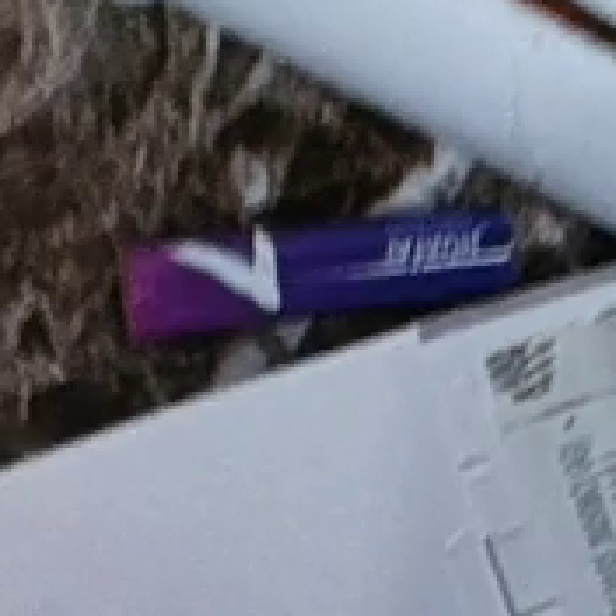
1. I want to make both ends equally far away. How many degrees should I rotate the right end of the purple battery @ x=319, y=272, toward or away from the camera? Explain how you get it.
Ends: right x=514, y=254; left x=125, y=295
Axis, left to right (right, down, forward): x=0.99, y=-0.10, z=0.11
Result: turn it 7° toward the camera
